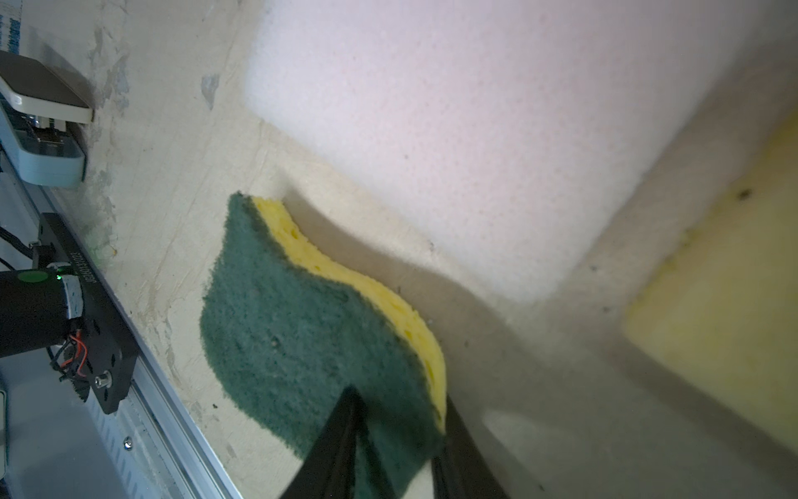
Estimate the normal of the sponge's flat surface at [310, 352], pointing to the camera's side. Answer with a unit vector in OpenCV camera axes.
(-0.45, 0.06, -0.89)
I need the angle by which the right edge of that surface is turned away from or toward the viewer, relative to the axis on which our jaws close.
27° toward the viewer
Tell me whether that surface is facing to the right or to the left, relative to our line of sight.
to the left
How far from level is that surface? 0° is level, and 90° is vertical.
1°
